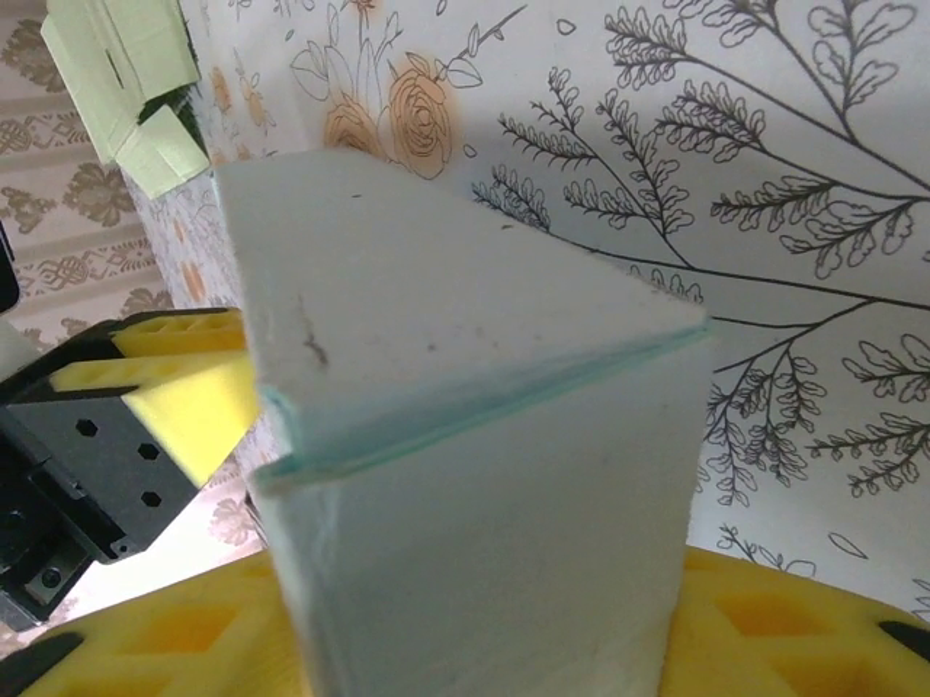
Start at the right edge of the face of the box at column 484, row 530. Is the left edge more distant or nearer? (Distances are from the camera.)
nearer
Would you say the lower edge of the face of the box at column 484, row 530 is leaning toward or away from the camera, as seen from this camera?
away from the camera
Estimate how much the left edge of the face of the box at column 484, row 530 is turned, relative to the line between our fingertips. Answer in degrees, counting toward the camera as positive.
21
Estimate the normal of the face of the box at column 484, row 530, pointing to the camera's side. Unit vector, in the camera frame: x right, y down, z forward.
(0.36, 0.34, -0.87)
